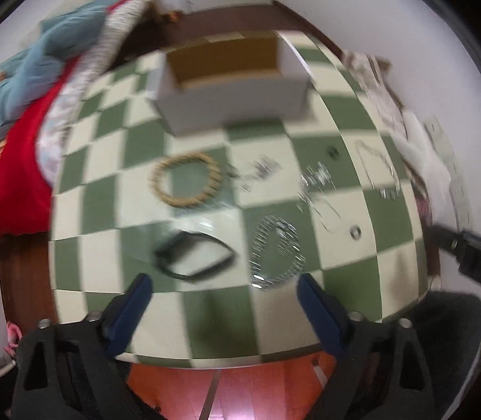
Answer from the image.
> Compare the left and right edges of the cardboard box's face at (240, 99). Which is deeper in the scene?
the right edge
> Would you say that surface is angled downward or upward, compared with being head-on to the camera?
downward
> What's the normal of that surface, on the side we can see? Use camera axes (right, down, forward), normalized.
x=0.15, y=0.92, z=-0.35
